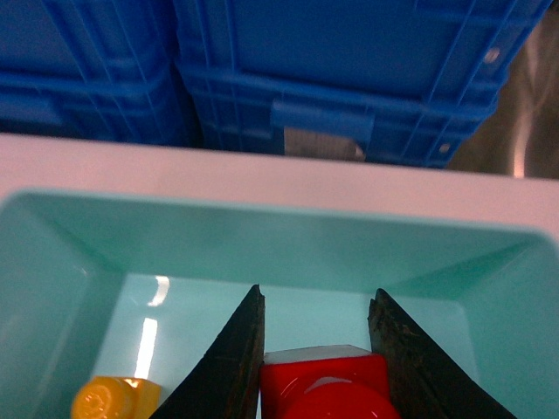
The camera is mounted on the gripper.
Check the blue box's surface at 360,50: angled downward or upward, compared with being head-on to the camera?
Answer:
Downward.
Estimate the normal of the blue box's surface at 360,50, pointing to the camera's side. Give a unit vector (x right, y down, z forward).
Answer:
x=-0.18, y=0.82, z=-0.55
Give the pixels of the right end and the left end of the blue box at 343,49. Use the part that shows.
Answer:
526,68 and 176,32
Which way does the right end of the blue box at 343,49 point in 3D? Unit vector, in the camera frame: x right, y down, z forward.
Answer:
x=0.98, y=0.15, z=-0.11
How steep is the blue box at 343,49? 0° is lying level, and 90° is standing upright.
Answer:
1°.
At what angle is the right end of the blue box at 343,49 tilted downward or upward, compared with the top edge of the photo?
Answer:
Downward by 6°.
